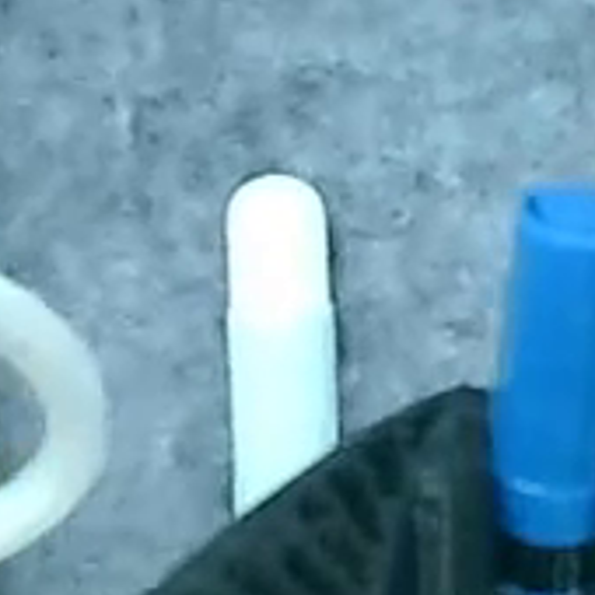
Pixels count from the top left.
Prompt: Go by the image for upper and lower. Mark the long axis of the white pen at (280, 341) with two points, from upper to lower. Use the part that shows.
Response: (279, 176) and (281, 510)

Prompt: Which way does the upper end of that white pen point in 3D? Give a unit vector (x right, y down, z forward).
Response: (-0.02, -0.98, -0.19)

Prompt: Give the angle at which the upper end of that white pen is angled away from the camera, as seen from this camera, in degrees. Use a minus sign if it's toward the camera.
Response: -13

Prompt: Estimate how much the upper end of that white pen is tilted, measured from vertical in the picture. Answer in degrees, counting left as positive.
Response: 0

